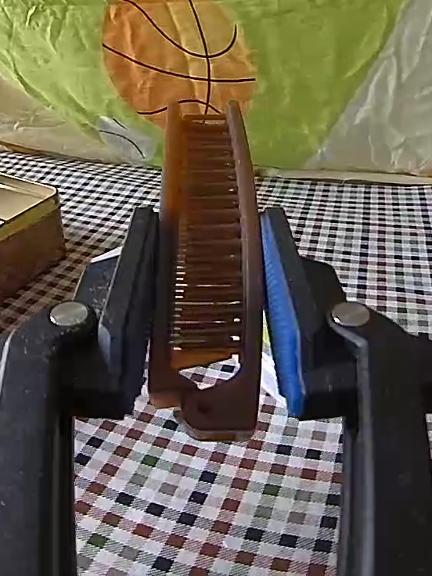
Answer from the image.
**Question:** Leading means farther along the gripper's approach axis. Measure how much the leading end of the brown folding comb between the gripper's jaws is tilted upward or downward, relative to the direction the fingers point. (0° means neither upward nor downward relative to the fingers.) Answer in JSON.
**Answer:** {"direction": "up", "degrees": 27}

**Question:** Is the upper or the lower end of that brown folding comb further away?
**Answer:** the upper end

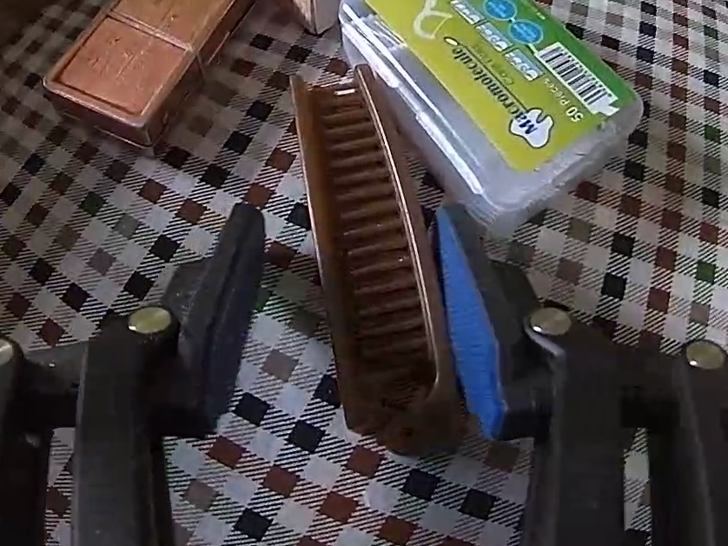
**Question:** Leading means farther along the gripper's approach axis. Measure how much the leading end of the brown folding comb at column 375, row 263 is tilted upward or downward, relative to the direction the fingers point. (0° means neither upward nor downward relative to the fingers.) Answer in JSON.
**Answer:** {"direction": "up", "degrees": 35}

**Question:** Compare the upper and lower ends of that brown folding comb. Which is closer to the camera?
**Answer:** the lower end

